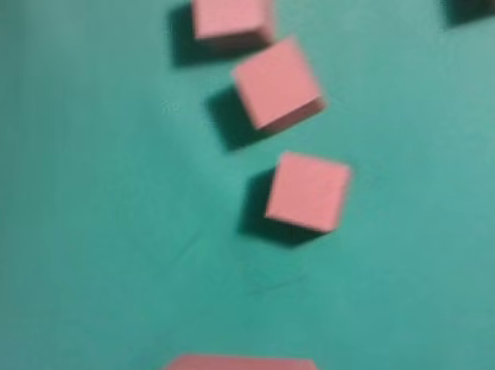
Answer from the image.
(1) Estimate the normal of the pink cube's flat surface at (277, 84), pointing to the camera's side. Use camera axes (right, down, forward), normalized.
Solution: [-0.27, -0.06, -0.96]
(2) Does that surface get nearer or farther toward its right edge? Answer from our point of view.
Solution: Nearer
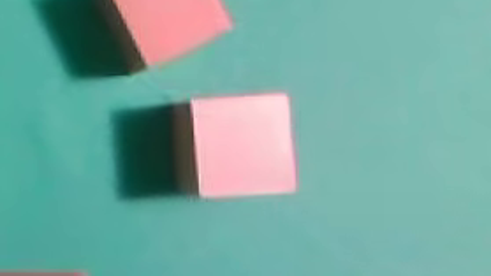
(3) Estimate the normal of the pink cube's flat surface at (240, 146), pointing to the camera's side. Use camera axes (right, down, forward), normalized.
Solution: [0.26, 0.02, -0.97]
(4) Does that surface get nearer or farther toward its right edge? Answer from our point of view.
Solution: Farther
